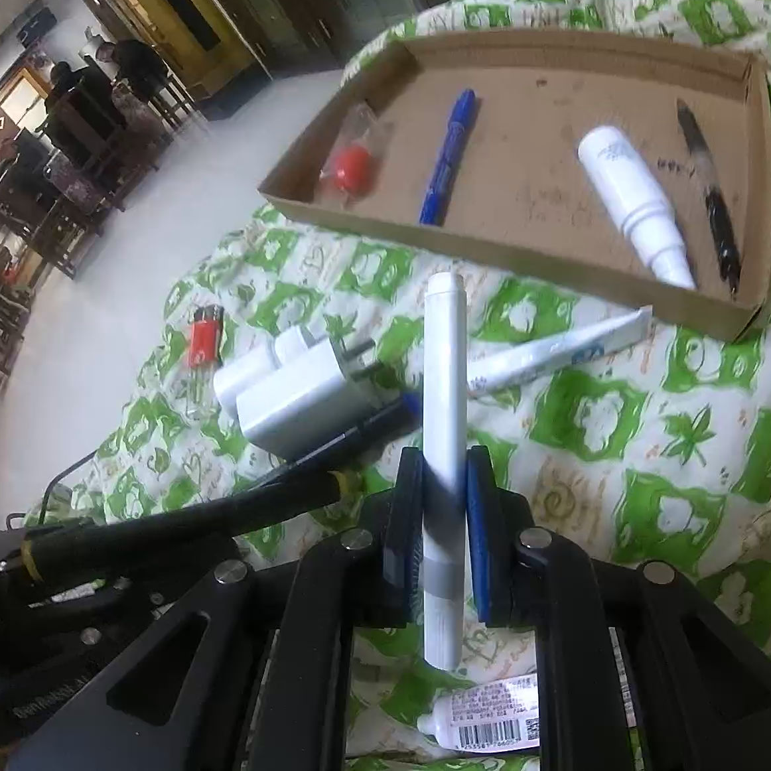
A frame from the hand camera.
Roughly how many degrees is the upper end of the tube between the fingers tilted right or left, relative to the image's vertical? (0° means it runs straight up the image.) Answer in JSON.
{"direction": "none", "degrees": 0}

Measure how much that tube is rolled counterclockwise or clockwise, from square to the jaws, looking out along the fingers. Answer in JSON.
{"direction": "none", "degrees": 0}

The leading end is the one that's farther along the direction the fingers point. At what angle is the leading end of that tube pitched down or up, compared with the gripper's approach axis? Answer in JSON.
{"direction": "up", "degrees": 65}

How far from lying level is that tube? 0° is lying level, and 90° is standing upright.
13°.

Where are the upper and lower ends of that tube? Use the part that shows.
444,272 and 442,670

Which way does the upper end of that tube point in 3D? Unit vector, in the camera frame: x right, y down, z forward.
[0.02, -0.99, 0.10]

